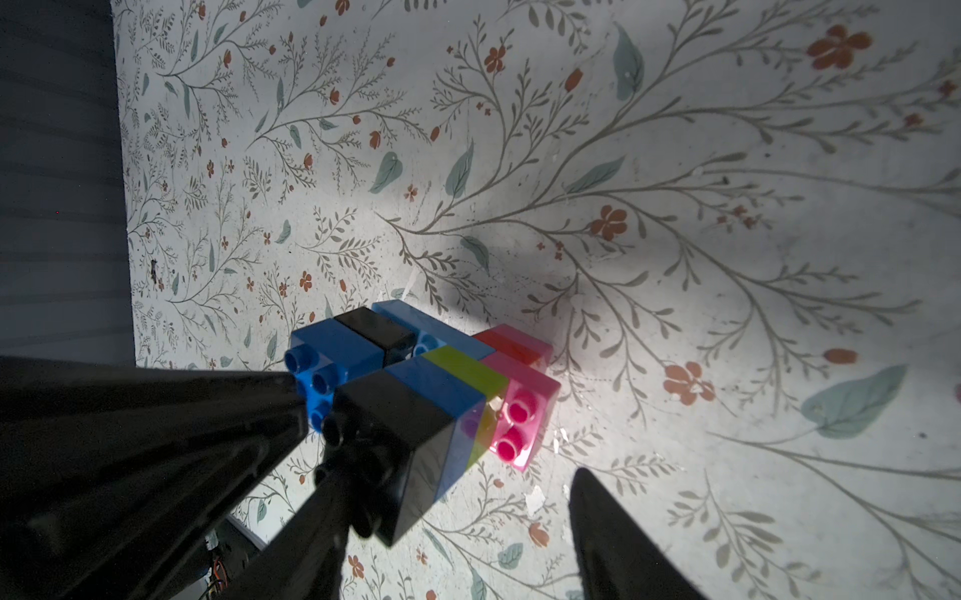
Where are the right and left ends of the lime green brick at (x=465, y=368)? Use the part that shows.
(x=506, y=390) and (x=425, y=347)
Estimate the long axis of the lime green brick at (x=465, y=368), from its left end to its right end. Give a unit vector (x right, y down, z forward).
x=0.90, y=0.40, z=-0.18
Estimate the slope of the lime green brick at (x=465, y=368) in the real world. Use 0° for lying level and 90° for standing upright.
14°
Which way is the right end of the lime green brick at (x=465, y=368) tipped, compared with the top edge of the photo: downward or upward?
downward
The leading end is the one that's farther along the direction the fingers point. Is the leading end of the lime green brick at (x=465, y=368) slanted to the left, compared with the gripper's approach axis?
yes
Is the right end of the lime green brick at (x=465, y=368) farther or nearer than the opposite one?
nearer
